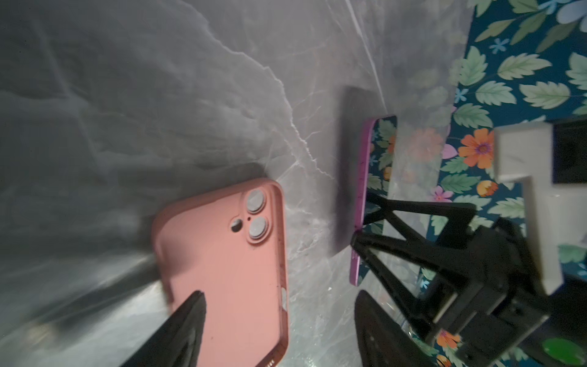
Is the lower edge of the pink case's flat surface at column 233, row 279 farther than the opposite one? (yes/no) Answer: yes
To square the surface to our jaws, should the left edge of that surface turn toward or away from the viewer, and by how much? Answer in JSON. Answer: {"turn": "away", "degrees": 41}
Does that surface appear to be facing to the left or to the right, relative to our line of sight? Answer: right
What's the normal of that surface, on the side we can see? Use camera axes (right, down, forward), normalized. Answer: x=0.71, y=0.22, z=-0.67
